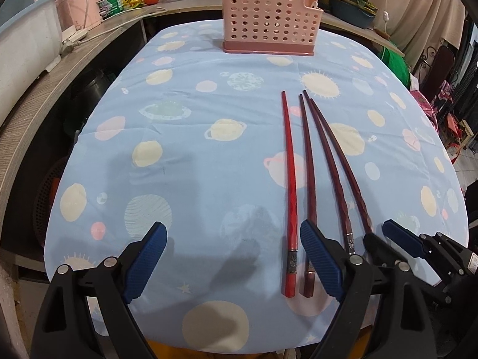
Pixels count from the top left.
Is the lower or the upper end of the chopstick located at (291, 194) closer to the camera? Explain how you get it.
Ends: lower (288, 297); upper (282, 91)
Axis, upper to lower (right, down, forward): [-0.09, 0.88, -0.46]
Result: Lower

